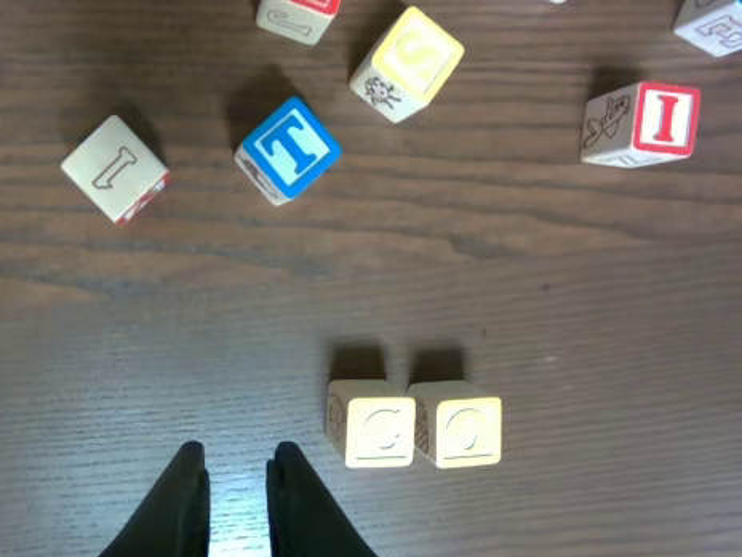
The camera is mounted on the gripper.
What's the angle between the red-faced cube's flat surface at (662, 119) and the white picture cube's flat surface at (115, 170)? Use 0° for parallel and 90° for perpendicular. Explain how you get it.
Normal (right, down, forward): x=0.36, y=0.06, z=-0.93
Other normal: x=0.34, y=0.06, z=-0.94
Result: 1 degree
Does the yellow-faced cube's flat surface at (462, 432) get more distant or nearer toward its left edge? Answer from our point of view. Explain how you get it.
Normal (right, down, forward): x=0.36, y=0.04, z=-0.93
Result: nearer
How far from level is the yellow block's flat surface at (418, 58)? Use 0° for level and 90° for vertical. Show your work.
Normal (right, down, forward): x=0.35, y=0.08, z=-0.93
Up: x=0.36, y=0.05, z=-0.93
Result: 2 degrees
